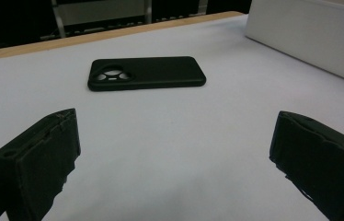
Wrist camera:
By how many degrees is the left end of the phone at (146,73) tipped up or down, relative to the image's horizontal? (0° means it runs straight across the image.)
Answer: down by 3 degrees
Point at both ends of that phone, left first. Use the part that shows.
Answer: (86,76) and (205,70)
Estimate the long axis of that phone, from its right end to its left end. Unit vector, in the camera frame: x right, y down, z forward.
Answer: x=-0.97, y=0.07, z=-0.21
